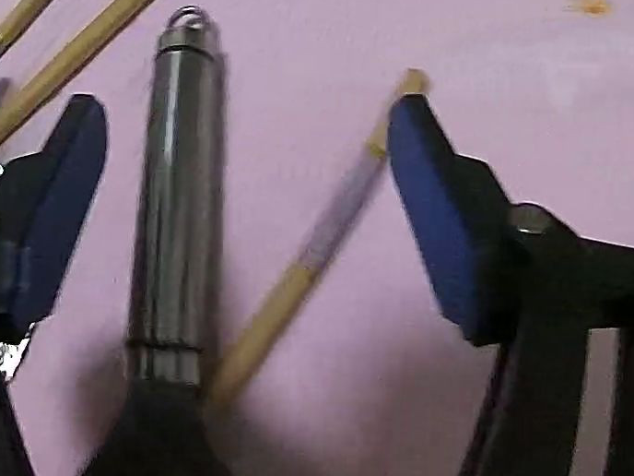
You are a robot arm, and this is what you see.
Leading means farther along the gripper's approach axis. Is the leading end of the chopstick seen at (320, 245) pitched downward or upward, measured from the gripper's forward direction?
upward
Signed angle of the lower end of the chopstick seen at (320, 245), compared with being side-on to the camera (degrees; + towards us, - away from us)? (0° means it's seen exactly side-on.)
15
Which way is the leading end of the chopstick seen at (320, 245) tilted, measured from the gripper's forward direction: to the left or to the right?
to the right
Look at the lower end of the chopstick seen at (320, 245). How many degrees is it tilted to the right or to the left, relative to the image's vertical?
31° to the left
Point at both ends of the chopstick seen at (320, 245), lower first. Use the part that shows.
(209, 409) and (417, 69)
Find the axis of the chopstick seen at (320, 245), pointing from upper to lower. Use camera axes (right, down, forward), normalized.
[-0.49, 0.84, -0.23]
